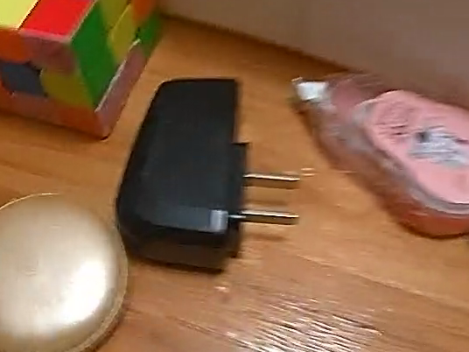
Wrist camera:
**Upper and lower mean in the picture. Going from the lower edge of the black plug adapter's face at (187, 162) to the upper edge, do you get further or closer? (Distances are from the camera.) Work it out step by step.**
Normal (right, down, forward): x=-0.02, y=-0.50, z=-0.87
Result: further

